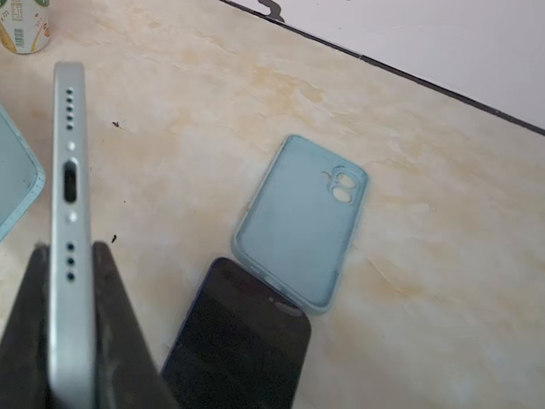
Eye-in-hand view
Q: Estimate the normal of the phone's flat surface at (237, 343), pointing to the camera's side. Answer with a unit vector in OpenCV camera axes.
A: (0.31, -0.55, -0.77)
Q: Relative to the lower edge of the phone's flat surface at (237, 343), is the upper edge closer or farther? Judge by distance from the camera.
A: Farther.
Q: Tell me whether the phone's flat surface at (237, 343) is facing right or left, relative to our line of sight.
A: Right.
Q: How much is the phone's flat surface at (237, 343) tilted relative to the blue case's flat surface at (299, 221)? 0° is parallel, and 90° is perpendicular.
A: 1 deg.
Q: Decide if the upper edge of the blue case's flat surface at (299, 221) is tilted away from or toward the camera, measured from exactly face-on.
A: Away from the camera.
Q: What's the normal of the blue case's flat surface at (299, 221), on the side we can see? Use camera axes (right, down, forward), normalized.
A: (0.33, -0.55, -0.77)
